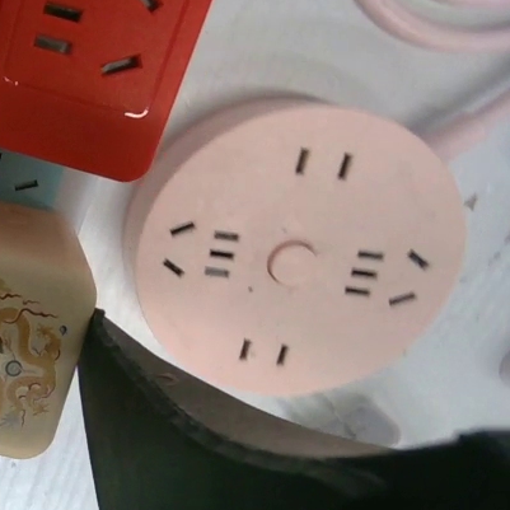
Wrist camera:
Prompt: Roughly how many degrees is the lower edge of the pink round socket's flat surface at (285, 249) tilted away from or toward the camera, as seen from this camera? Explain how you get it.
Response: Normal (right, down, forward): x=0.32, y=0.31, z=-0.89
Result: 19° away from the camera

